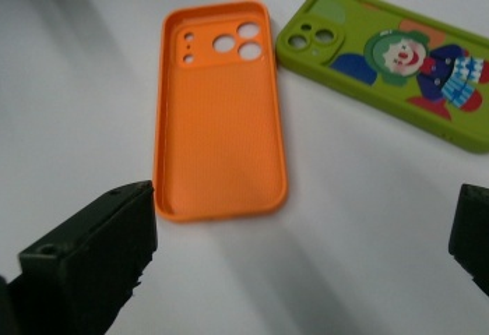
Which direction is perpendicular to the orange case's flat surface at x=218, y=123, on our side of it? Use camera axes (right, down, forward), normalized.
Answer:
(-0.16, -0.37, -0.92)
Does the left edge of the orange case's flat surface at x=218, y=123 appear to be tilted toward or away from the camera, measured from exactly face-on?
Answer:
Away
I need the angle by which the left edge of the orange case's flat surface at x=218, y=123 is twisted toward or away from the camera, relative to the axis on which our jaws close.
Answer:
5 degrees away
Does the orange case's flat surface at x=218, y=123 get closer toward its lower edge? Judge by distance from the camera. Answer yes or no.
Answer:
Yes
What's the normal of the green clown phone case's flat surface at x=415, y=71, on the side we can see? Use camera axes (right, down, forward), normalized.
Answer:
(-0.14, -0.38, -0.91)
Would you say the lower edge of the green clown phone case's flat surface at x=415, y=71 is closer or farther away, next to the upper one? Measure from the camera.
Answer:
Closer
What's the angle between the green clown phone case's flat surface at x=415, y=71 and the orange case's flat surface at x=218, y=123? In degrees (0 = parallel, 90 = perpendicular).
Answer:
1 degree
